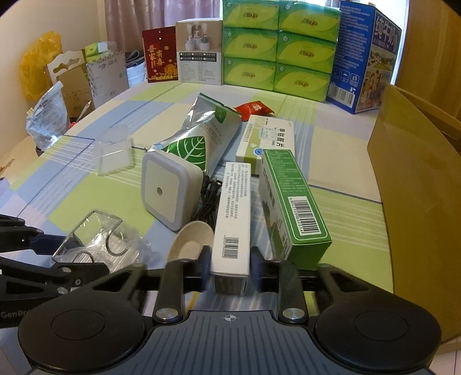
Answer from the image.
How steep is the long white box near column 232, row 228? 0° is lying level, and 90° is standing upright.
9°.
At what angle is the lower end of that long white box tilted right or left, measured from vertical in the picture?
4° left.
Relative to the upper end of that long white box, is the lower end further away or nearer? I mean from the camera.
Nearer.
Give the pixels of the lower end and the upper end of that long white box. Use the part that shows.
column 227, row 294 and column 236, row 162
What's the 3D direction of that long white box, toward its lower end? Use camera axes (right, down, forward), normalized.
(-0.06, 0.57, -0.82)
